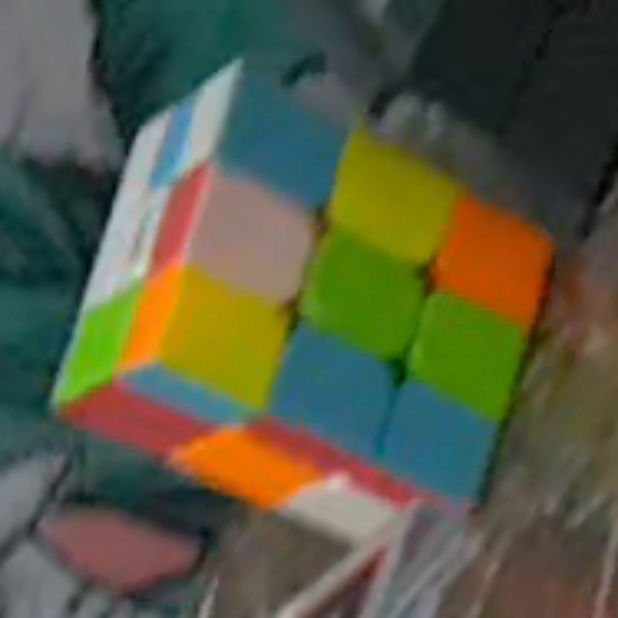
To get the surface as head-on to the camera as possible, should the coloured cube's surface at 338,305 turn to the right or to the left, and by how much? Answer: Turn it left by 16 deg
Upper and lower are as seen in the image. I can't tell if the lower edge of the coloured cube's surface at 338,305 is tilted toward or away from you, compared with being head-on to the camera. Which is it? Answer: Toward
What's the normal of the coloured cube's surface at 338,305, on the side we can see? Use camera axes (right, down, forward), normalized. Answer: [0.27, -0.18, -0.95]
